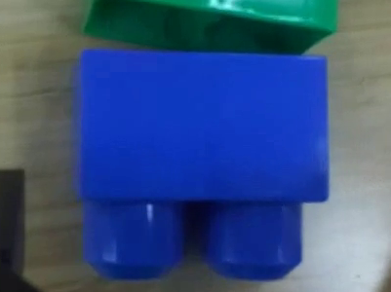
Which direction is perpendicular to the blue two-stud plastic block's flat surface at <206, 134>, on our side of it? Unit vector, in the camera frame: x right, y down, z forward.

x=0.25, y=0.00, z=-0.97

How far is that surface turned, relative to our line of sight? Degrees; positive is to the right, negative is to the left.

15

